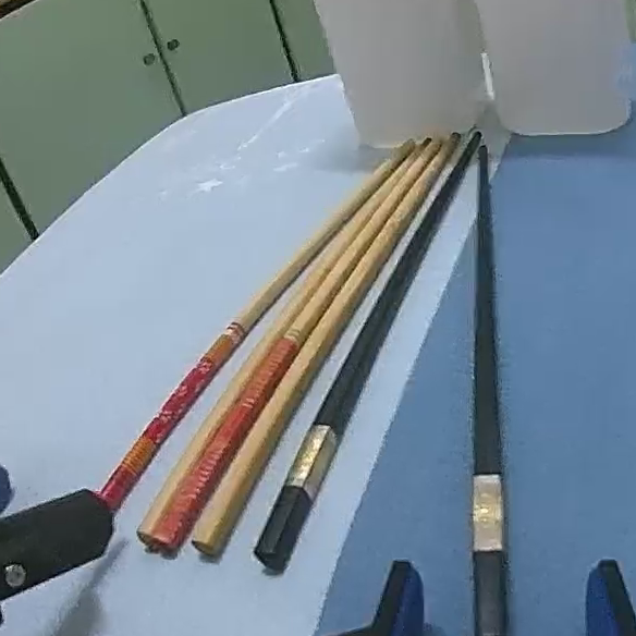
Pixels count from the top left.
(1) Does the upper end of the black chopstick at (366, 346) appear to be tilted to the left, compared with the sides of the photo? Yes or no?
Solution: No.
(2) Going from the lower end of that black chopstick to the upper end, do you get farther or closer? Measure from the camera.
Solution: Farther.
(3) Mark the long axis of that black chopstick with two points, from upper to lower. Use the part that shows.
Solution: (480, 130) and (266, 568)
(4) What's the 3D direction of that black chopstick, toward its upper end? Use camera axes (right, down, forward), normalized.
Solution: (0.36, -0.61, 0.71)
